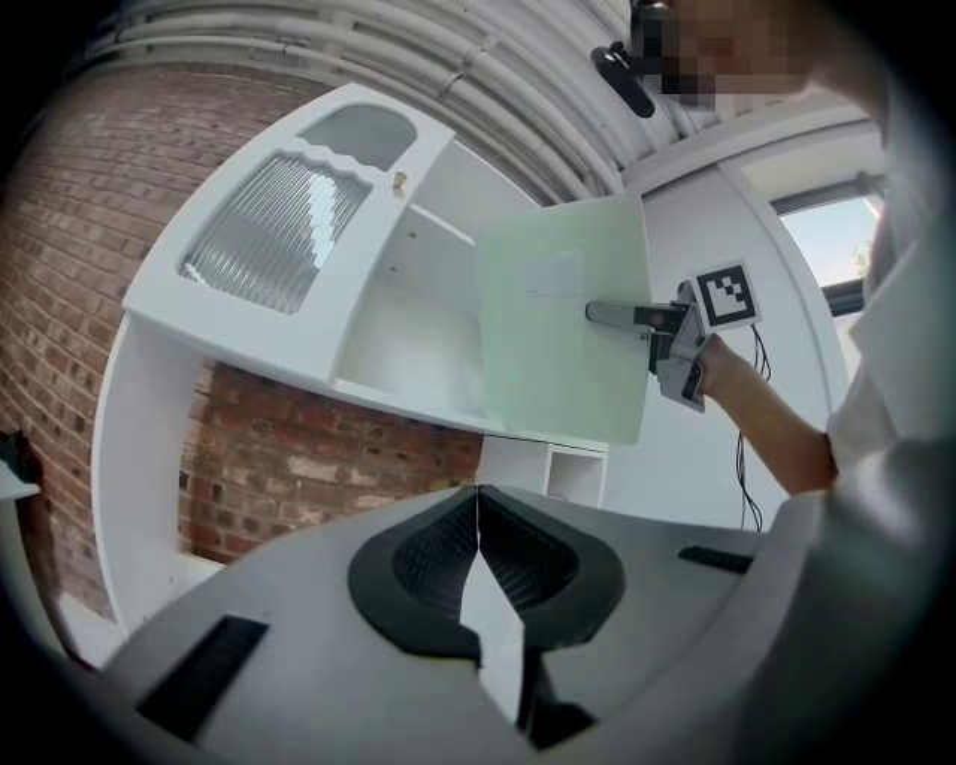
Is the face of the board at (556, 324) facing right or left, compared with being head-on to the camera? left
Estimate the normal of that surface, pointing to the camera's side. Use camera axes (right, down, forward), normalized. [-0.57, 0.26, -0.78]
